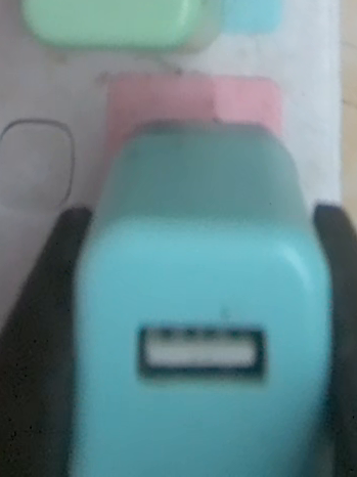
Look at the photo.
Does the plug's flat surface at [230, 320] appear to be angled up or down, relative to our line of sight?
down

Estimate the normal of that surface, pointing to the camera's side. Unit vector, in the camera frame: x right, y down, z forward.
x=-0.02, y=0.40, z=-0.92

